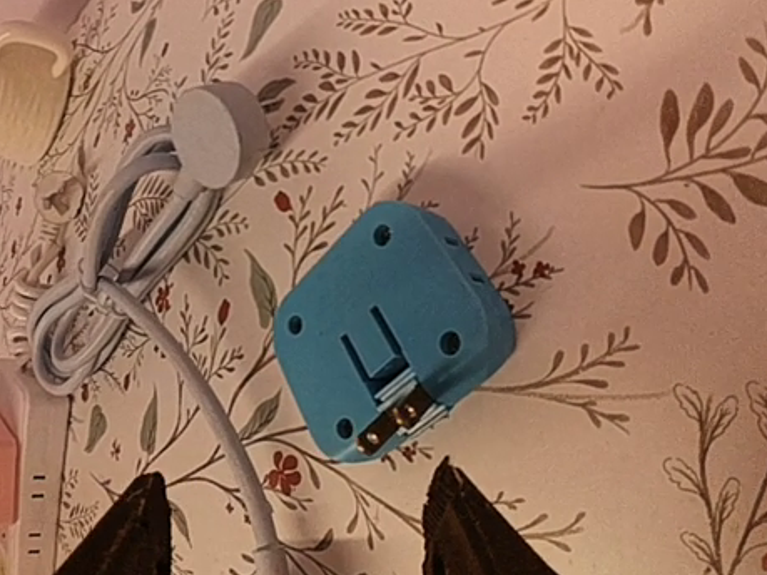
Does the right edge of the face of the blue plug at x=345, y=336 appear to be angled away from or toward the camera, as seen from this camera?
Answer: Toward.
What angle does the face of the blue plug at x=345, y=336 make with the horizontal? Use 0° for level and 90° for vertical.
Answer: 6 deg.
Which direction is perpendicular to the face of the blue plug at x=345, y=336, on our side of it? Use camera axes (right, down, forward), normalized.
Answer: [-0.53, -0.16, -0.84]
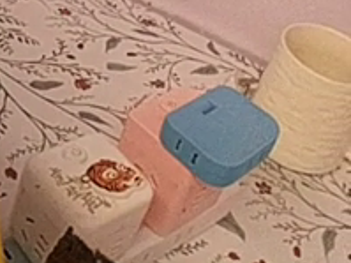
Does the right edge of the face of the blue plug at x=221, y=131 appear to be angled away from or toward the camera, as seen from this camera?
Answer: Away.
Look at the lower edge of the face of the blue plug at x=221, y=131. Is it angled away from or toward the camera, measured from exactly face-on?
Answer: Toward.
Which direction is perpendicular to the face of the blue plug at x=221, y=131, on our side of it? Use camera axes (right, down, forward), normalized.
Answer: [0.26, -0.75, -0.61]
